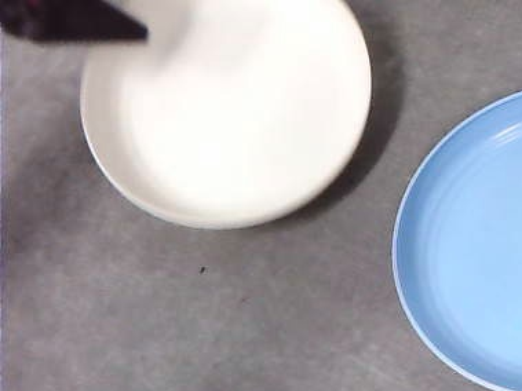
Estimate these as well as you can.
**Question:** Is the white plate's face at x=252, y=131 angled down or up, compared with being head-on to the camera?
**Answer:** up

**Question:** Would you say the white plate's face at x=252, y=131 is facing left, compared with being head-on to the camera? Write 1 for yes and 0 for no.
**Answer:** 1

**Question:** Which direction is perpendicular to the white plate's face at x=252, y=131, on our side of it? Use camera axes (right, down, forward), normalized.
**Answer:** (-0.53, -0.46, -0.71)

